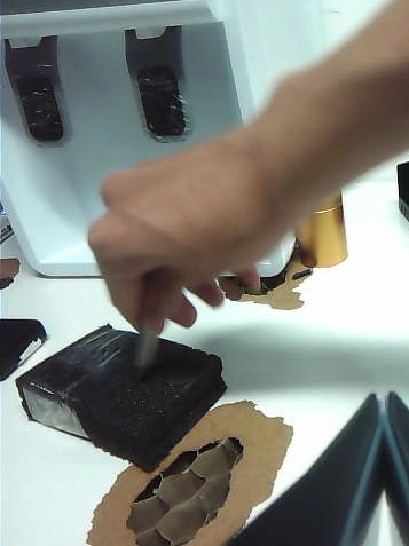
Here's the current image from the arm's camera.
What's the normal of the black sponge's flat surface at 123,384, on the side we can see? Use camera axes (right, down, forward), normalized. [-0.21, -0.84, -0.50]
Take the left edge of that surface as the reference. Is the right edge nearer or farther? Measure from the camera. nearer
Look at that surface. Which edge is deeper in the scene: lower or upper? upper
